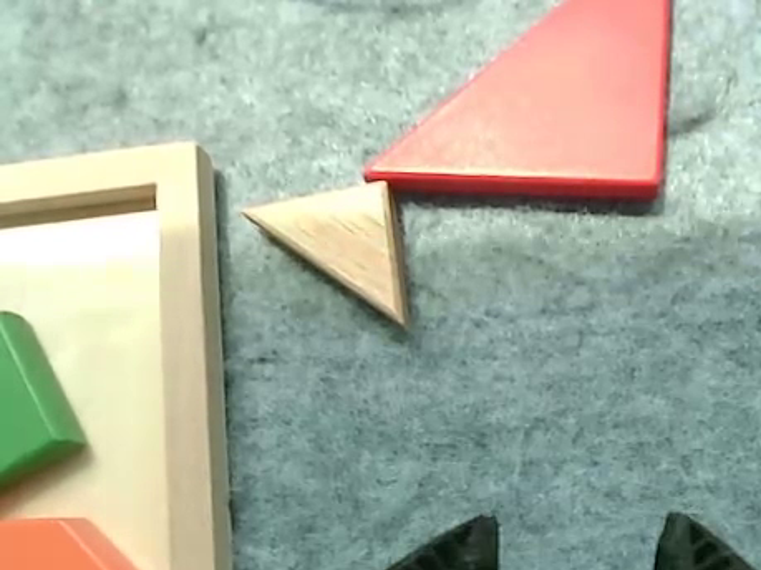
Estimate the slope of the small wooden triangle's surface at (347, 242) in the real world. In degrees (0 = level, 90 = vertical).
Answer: 2 degrees
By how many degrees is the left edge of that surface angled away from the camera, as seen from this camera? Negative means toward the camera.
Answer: 21
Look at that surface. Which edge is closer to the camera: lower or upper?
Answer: lower
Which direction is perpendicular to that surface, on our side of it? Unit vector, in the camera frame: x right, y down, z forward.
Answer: (-0.29, -0.32, -0.90)
